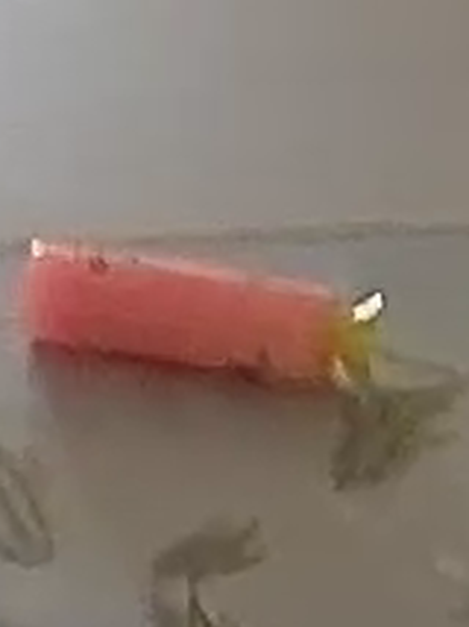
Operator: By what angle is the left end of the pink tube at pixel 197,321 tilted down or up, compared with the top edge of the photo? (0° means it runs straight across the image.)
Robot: Up by 9°.
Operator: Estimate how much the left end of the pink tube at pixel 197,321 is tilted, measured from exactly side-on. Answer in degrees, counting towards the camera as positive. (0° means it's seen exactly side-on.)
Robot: -7
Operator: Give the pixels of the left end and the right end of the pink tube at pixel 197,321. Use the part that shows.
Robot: 16,295 and 378,349
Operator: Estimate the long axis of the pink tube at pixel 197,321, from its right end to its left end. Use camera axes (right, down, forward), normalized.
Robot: [-0.98, -0.16, 0.11]
